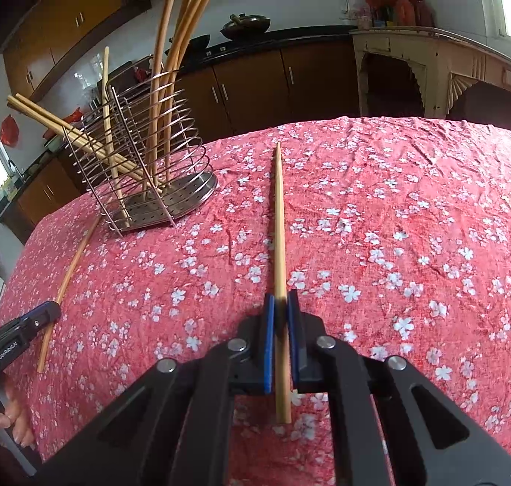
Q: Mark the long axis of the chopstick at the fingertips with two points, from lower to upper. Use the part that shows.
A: (283, 423) and (278, 142)
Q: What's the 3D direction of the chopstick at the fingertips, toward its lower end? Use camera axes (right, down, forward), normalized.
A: x=-0.05, y=0.77, z=-0.64
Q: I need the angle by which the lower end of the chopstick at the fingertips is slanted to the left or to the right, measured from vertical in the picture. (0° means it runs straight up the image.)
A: 1 deg to the right
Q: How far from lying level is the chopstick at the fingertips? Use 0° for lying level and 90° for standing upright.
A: 0 deg
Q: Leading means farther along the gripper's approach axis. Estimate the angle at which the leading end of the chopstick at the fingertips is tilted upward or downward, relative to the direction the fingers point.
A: 35 deg upward
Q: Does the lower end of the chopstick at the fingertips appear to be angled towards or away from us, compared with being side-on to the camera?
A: towards us
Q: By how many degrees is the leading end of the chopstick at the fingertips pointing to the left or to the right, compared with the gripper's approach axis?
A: 1 deg to the left
